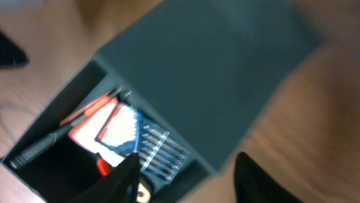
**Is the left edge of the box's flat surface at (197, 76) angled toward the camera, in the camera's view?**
Yes.

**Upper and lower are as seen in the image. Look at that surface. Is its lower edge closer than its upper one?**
Yes.

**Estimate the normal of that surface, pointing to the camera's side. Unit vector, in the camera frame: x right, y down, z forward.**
x=0.31, y=-0.18, z=-0.93

